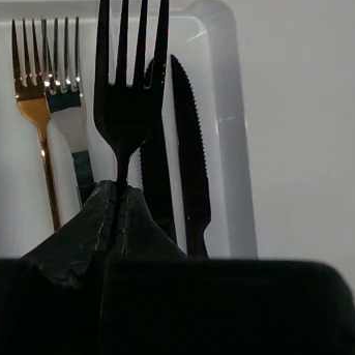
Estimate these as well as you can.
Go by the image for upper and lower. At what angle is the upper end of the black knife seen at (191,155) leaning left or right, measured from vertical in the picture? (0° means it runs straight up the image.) 6 degrees left
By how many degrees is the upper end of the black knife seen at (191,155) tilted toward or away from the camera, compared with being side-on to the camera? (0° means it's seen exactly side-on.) 5 degrees toward
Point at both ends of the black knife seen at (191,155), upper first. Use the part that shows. (179,54) and (202,257)
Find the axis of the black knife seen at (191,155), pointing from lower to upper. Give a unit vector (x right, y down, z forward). (-0.11, -0.98, -0.14)
